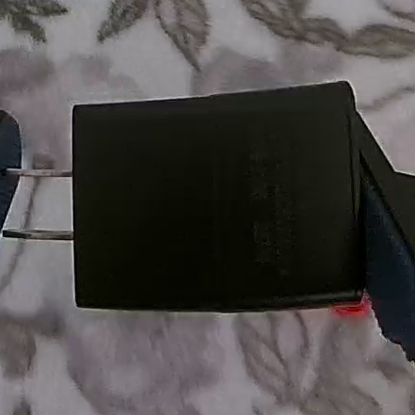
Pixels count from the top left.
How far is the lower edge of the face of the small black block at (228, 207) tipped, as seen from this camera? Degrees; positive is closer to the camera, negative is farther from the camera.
0
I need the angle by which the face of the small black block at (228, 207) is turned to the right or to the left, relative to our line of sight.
right by 2 degrees
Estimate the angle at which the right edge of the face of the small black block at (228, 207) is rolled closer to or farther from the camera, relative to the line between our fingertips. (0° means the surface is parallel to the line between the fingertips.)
closer by 5 degrees
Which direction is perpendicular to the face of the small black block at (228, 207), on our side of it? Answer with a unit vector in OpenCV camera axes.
x=-0.01, y=0.00, z=-1.00
